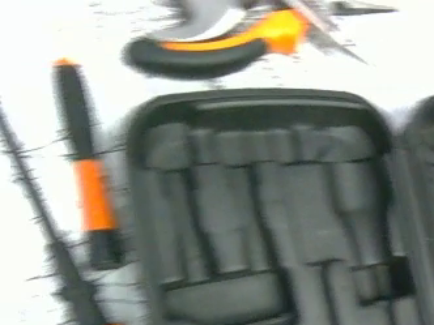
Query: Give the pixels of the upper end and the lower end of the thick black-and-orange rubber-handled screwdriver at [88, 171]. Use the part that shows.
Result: [62, 59] and [110, 269]
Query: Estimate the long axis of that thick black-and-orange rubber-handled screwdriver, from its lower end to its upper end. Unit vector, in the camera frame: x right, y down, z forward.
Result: [-0.16, -0.93, 0.34]
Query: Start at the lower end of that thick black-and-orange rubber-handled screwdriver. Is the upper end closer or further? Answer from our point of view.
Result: further
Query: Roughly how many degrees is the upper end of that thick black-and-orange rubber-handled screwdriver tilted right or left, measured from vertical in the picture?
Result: 13 deg left
